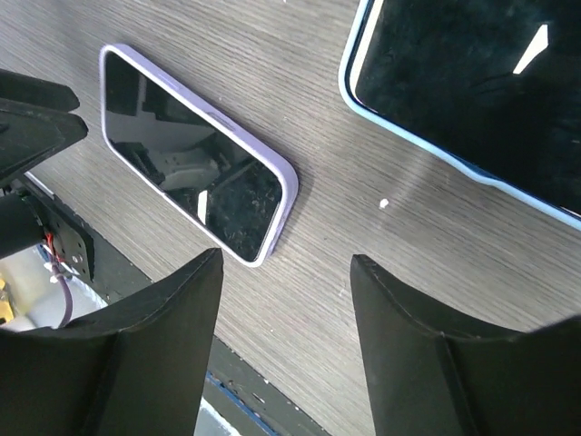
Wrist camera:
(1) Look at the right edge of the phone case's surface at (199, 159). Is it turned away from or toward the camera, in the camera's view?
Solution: toward
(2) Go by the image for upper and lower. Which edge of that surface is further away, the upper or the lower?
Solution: lower
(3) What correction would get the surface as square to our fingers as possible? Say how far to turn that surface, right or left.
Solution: turn it right by 36°
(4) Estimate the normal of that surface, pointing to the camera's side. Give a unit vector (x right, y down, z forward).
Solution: x=-0.56, y=0.39, z=-0.73
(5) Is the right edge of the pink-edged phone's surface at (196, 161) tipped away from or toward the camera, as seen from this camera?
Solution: toward
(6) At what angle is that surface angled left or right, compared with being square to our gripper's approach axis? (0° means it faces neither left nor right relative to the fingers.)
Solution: left by 36°
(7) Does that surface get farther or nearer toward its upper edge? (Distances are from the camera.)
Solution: nearer
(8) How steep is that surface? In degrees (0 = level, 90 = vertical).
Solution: 0°
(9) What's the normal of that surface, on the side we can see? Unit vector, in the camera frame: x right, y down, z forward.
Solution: x=-0.56, y=0.40, z=-0.73
